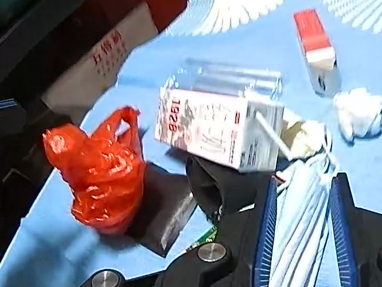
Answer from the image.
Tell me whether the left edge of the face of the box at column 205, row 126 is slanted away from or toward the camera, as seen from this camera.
away
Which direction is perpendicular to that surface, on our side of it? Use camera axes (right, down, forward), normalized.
x=-0.82, y=-0.04, z=-0.57
